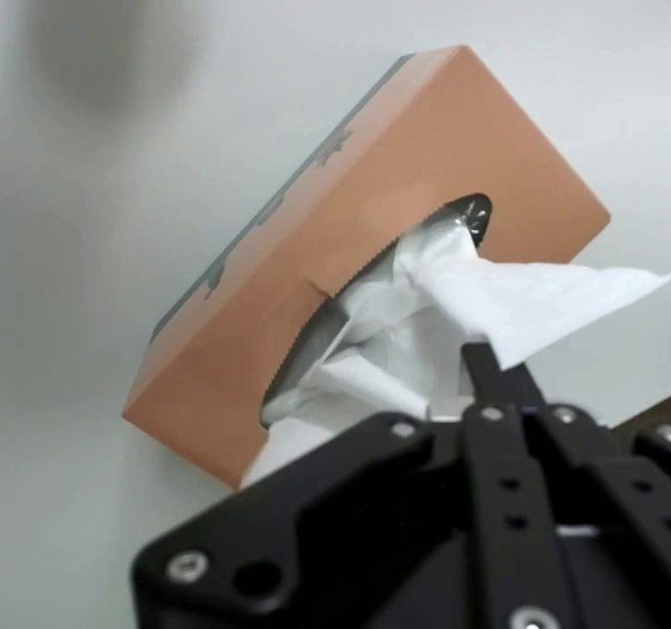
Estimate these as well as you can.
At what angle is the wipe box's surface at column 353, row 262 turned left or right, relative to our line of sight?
9 degrees right

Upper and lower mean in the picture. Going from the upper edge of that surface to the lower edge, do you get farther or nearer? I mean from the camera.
farther

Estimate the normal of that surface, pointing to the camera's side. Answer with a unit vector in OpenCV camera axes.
(0.12, 0.34, -0.93)

